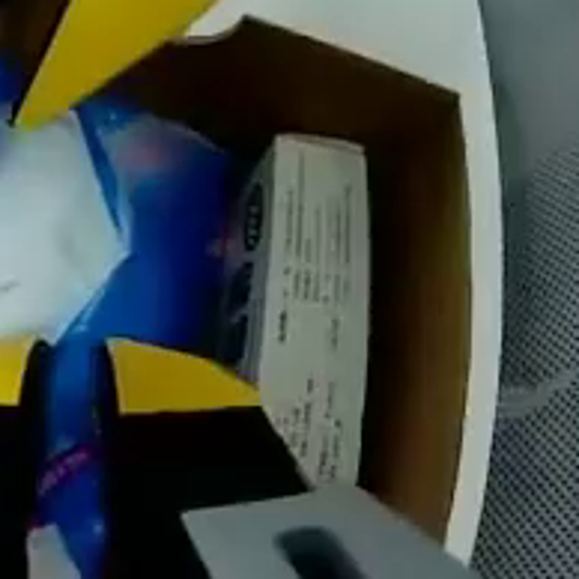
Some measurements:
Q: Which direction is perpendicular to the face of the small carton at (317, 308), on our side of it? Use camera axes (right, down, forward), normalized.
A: (0.41, -0.24, -0.88)
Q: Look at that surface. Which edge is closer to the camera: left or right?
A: The left edge
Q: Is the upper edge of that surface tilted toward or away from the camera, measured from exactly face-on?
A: Away from the camera
